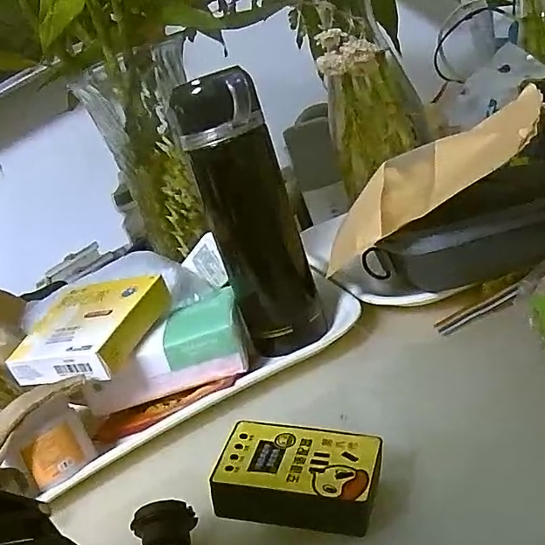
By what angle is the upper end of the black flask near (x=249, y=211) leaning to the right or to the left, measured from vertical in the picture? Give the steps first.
Ends: upper (x=206, y=74); lower (x=296, y=351)
Result: Left by 18 deg

